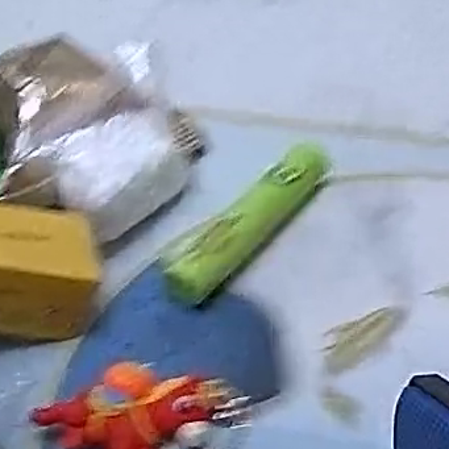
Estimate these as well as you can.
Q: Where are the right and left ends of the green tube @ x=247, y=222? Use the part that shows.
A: x=325, y=152 and x=168, y=292
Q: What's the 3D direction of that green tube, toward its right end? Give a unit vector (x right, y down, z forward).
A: x=0.65, y=-0.57, z=0.51
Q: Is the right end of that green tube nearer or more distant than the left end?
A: More distant
